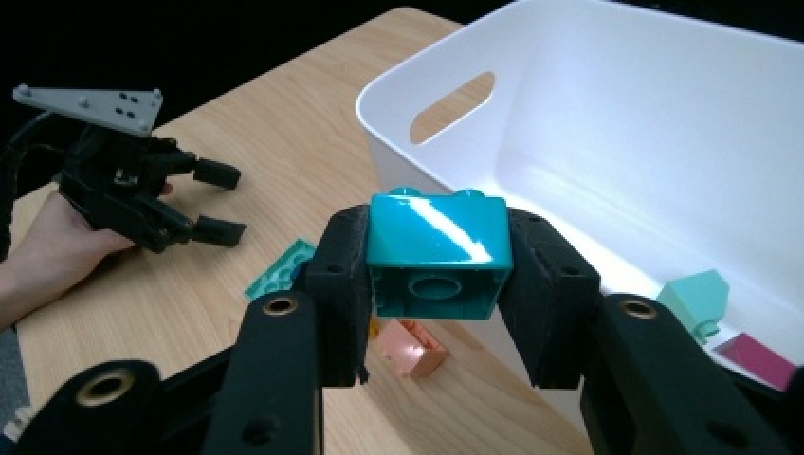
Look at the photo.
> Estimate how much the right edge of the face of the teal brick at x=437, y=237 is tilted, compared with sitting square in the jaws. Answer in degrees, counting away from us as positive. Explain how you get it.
Normal (right, down, forward): x=-0.08, y=-0.50, z=-0.86
Line between the fingertips: x=1.00, y=0.01, z=0.01
Result: -5
